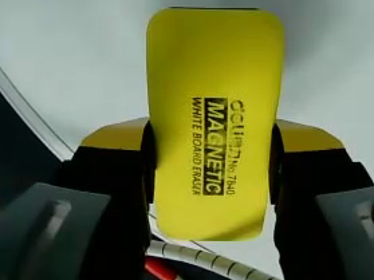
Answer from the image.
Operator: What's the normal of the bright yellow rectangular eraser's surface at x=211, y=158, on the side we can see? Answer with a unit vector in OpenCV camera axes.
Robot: (-0.08, 0.47, -0.88)
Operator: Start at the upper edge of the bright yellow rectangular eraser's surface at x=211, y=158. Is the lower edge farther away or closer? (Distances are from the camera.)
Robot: farther away
